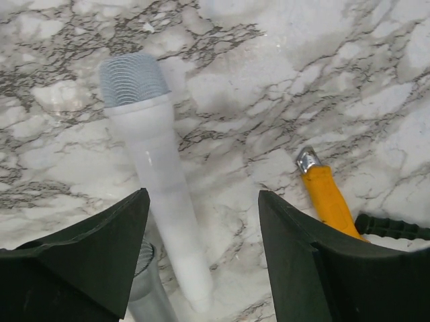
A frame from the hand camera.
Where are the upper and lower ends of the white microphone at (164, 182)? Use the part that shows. (125, 54) and (204, 311)
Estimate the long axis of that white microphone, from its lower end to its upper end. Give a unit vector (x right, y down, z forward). (-0.19, -0.90, -0.40)
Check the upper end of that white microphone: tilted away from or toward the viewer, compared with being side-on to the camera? Toward
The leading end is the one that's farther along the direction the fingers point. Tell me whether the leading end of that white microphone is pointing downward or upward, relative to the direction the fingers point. Up
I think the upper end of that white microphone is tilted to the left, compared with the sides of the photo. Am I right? Yes
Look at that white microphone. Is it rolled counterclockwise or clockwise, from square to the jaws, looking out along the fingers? CCW
